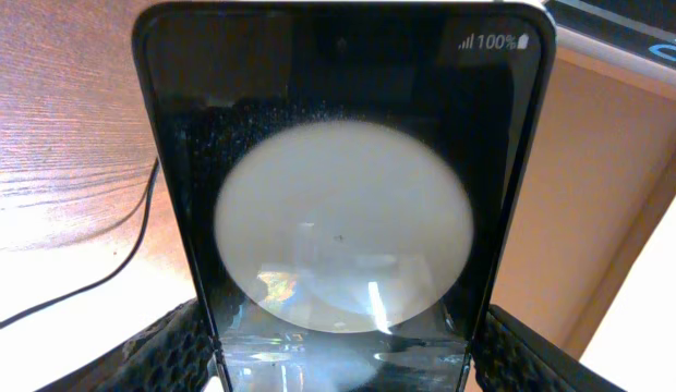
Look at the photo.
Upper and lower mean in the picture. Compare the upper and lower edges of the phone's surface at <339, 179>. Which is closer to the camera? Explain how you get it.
Normal (right, down, forward): (-0.03, 0.43, -0.90)
Result: The upper edge.

